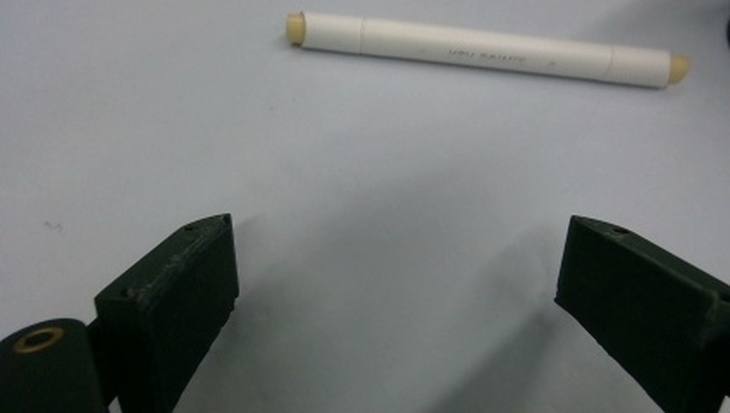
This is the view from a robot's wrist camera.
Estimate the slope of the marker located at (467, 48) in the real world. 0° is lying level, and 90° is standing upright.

0°

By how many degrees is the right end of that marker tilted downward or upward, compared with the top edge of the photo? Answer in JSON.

{"direction": "down", "degrees": 6}

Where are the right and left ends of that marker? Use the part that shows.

(687, 72) and (286, 29)

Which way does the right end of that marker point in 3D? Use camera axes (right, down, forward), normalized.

[0.99, 0.12, -0.04]

